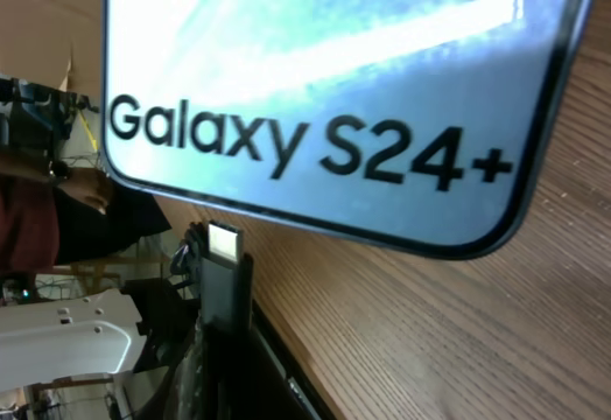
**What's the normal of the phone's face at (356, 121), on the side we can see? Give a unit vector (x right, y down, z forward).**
(-0.28, 0.17, -0.94)

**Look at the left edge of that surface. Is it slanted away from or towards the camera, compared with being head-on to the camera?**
away

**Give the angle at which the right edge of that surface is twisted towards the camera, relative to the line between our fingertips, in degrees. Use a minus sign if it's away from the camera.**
26

